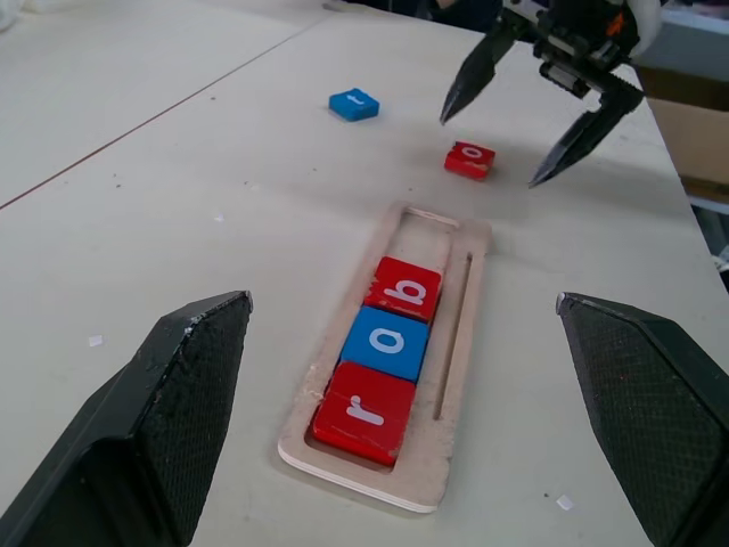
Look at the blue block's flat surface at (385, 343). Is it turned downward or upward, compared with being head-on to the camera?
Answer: upward
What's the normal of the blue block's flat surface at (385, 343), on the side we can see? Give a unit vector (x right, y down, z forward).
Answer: (0.13, -0.73, -0.67)
